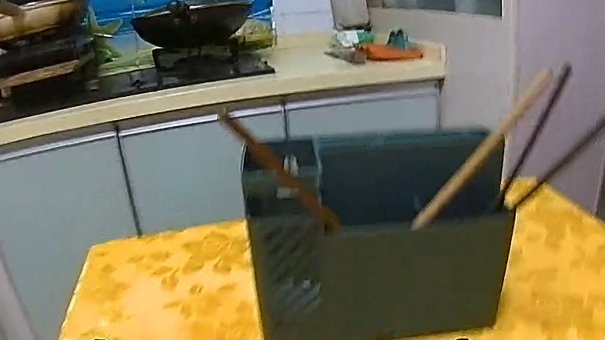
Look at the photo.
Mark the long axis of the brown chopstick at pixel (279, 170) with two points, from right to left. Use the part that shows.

(337, 229) and (220, 112)

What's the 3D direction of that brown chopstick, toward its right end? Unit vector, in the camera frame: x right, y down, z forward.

x=0.57, y=0.60, z=0.57

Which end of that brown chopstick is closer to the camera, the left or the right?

the left end

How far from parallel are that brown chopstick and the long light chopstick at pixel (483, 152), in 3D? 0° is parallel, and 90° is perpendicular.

67°

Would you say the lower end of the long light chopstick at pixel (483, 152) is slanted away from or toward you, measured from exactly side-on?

away from me

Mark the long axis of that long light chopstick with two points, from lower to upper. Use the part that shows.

(413, 230) and (550, 72)

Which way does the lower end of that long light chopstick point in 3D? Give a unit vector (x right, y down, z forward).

x=-0.52, y=0.73, z=0.44

